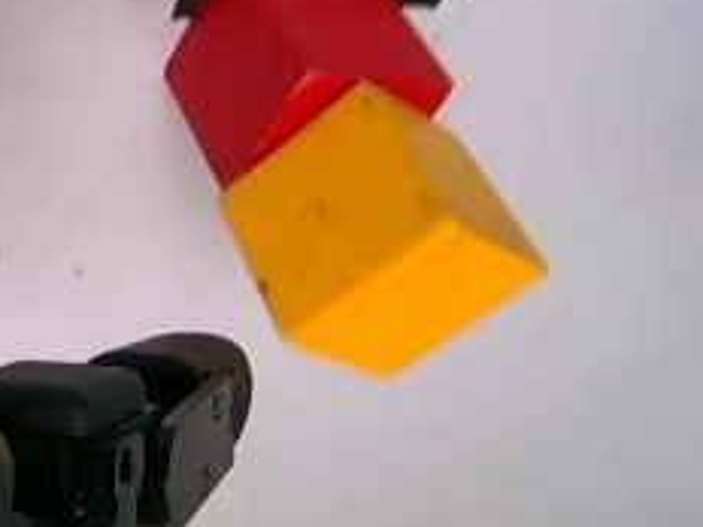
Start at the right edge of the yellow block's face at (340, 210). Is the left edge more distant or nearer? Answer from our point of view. More distant.
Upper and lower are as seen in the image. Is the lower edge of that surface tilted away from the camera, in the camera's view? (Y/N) N
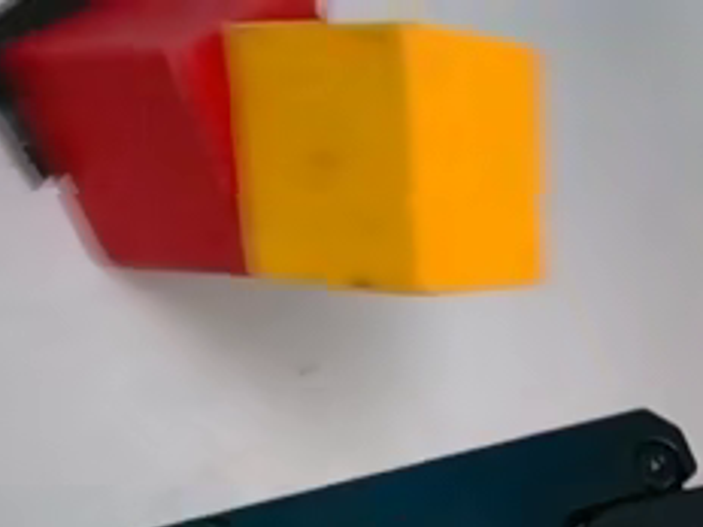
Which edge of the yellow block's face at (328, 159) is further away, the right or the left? The left edge.
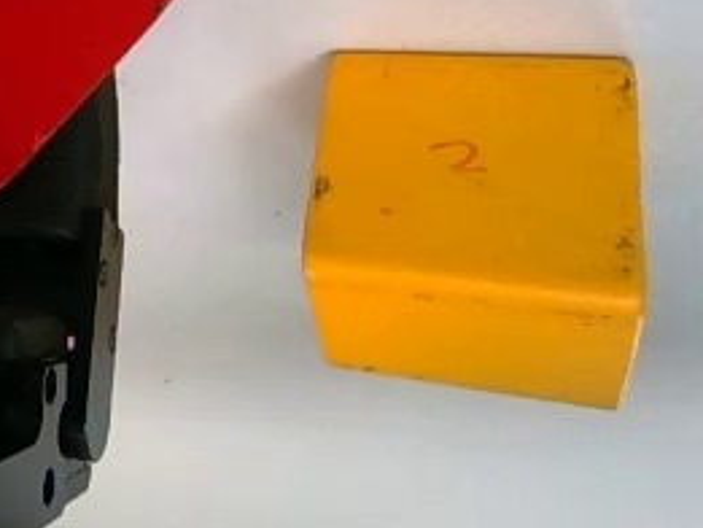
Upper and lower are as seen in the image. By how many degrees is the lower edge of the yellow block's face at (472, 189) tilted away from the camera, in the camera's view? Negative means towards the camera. -32
